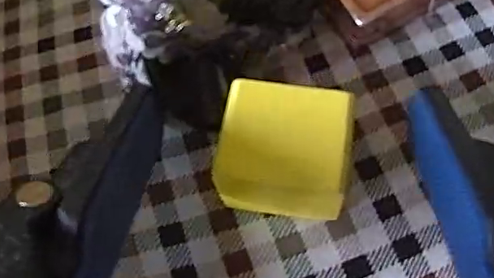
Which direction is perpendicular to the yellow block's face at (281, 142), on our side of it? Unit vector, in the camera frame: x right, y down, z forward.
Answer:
(-0.12, -0.32, -0.94)
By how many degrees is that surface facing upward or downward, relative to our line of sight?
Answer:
Up by 18 degrees
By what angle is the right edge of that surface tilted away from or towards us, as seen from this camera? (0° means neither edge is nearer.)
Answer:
Towards by 4 degrees
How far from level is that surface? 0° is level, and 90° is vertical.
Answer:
3 degrees
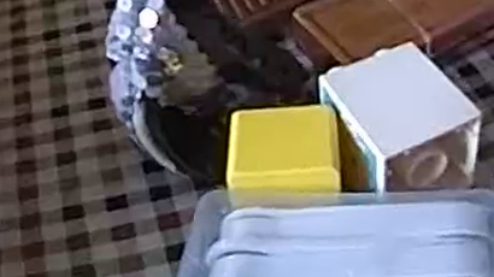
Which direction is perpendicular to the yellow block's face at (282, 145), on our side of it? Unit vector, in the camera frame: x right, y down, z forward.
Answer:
(-0.15, -0.67, -0.73)
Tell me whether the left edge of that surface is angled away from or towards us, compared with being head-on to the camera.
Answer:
Away
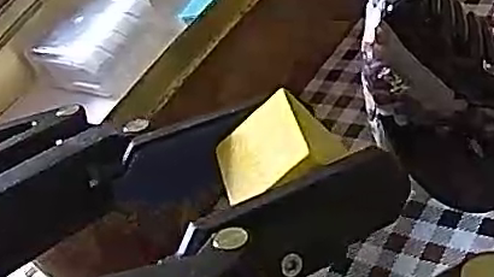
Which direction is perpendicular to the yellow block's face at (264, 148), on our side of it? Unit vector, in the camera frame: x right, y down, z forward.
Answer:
(-0.66, -0.52, -0.54)
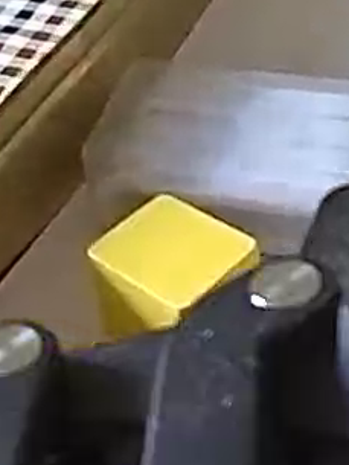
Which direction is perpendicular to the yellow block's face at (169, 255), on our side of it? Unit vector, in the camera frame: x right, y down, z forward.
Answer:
(-0.07, -0.75, -0.65)
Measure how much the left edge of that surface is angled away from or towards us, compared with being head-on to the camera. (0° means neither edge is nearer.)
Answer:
Away by 6 degrees
